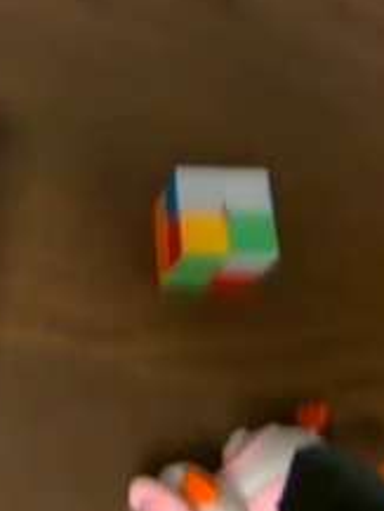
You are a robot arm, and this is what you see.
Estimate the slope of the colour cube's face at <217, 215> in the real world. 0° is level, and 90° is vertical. 1 degree.
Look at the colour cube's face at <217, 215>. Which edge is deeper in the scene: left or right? The right edge.
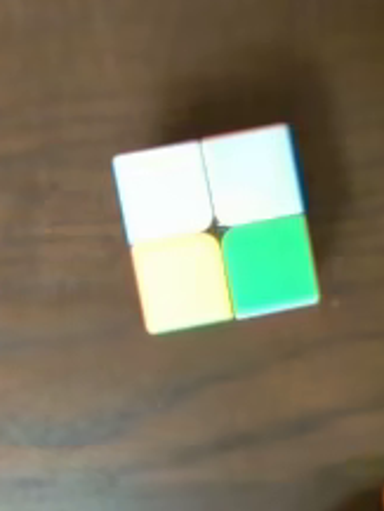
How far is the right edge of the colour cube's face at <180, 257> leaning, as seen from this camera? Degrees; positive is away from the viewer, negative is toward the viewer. -4
